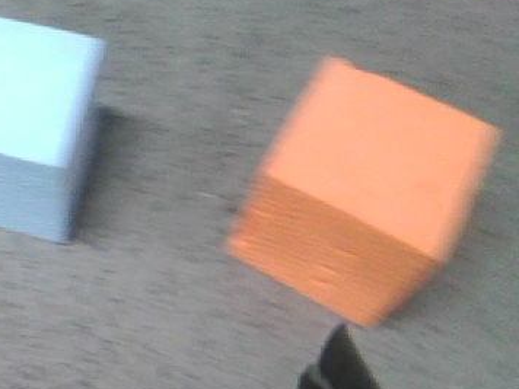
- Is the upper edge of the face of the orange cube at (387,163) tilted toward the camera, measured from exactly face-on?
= no
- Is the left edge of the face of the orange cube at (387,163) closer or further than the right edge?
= closer
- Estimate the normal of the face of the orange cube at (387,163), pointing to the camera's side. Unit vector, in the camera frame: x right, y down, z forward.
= x=0.26, y=-0.51, z=-0.82
